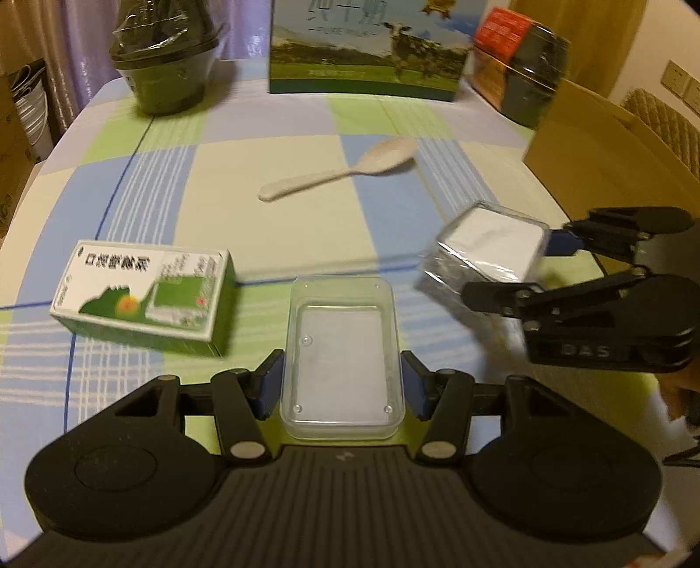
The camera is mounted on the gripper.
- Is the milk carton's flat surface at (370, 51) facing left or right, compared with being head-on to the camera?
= Right
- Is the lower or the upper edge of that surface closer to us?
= The upper edge
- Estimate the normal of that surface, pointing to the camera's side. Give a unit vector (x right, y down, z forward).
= [0.25, 0.83, -0.51]
